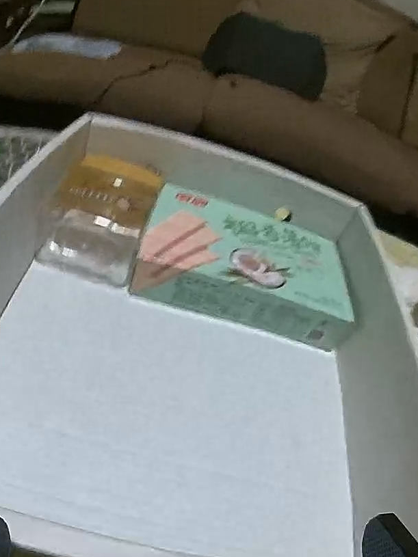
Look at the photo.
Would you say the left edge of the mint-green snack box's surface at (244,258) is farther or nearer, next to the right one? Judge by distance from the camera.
Nearer.
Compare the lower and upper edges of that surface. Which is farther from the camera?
The upper edge.
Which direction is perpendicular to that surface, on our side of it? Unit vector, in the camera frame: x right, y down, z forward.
[0.29, -0.73, -0.62]
